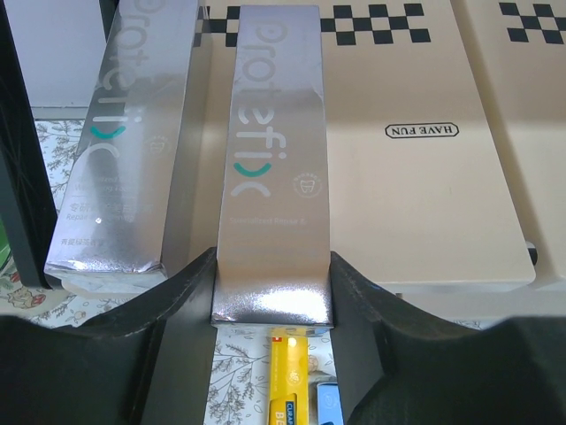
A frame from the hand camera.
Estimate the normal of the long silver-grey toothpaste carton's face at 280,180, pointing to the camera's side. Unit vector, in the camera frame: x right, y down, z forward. x=-0.01, y=-0.43, z=-0.90
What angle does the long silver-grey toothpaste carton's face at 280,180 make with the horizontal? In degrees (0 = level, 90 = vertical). 2°
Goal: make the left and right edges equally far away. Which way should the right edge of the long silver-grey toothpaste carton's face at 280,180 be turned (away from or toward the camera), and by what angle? turn it away from the camera by 1°
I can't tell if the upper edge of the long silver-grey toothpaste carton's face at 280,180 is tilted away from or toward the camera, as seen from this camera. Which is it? away
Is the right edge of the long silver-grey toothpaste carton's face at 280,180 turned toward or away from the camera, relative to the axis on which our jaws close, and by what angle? toward by 1°
